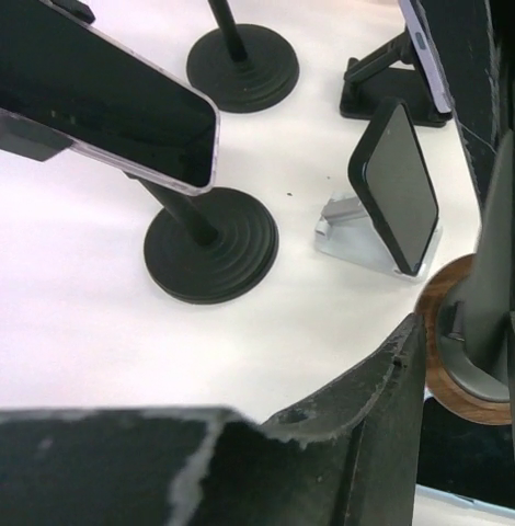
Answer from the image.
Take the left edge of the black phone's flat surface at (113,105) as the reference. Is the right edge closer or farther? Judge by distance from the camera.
Farther
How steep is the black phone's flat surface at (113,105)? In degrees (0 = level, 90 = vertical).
60 deg
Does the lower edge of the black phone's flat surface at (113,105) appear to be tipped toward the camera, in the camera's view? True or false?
True
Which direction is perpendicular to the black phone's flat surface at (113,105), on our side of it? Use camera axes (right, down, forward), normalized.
x=0.68, y=-0.18, z=-0.71
